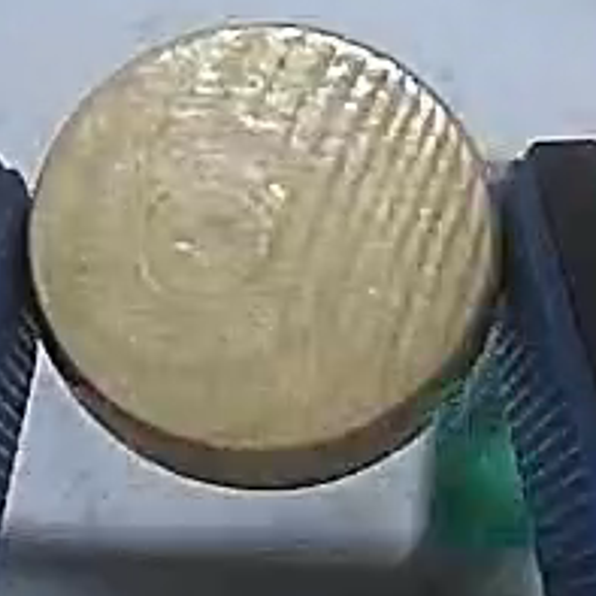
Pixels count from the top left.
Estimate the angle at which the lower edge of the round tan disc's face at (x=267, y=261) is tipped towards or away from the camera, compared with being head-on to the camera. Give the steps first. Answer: Normal (right, down, forward): x=-0.04, y=-0.30, z=-0.95
Result: towards the camera by 19 degrees
